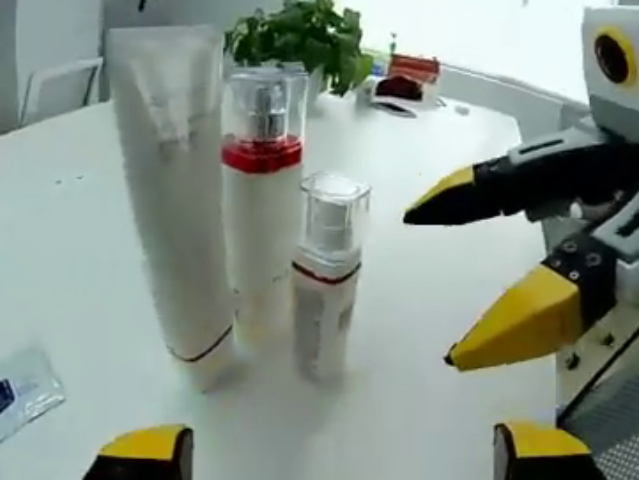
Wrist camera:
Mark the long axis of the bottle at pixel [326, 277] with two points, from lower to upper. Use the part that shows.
[313, 380] and [341, 174]

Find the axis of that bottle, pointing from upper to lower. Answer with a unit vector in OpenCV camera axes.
(-0.11, 0.89, 0.45)

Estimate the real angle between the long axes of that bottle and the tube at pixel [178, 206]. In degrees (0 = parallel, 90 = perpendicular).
4°

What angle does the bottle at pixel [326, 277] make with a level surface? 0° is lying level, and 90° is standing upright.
86°

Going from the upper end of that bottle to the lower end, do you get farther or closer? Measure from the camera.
Farther

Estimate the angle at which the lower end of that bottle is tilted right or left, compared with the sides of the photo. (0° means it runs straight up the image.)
Left by 8°

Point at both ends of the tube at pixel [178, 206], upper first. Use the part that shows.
[172, 23] and [210, 388]

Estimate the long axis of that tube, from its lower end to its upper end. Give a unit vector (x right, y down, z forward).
(0.06, -0.87, -0.49)

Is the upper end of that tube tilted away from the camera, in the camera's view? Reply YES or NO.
NO

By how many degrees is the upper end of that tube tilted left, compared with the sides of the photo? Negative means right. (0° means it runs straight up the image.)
6

